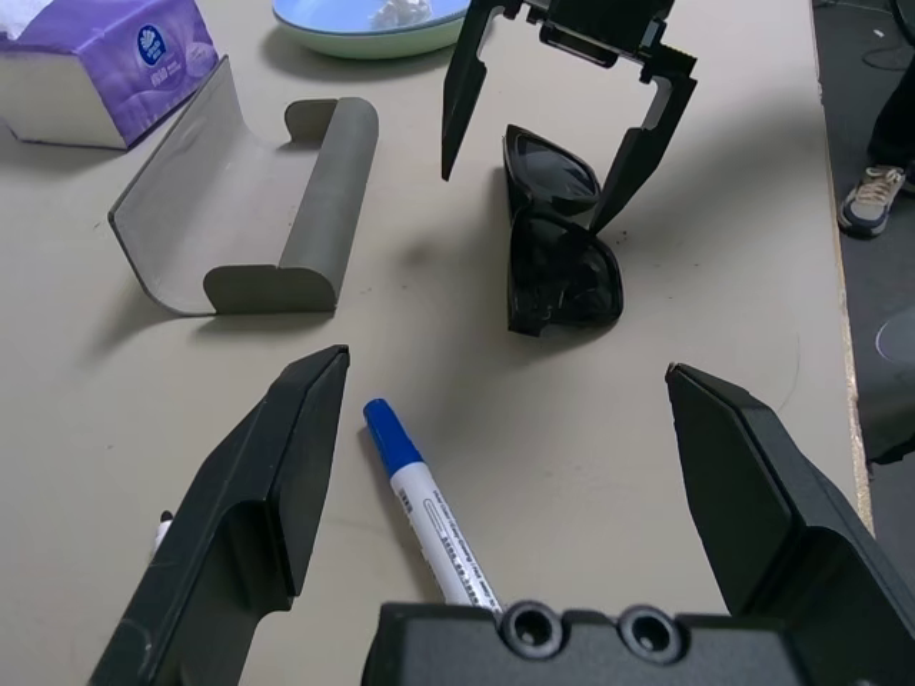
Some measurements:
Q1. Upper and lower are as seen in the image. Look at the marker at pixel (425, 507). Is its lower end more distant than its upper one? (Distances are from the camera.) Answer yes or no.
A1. no

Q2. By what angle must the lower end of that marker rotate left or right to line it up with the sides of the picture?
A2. turn it 27 deg left

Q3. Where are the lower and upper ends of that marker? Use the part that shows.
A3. (484, 621) and (370, 401)

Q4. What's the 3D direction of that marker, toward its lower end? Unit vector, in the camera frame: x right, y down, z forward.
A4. x=0.46, y=0.67, z=-0.59

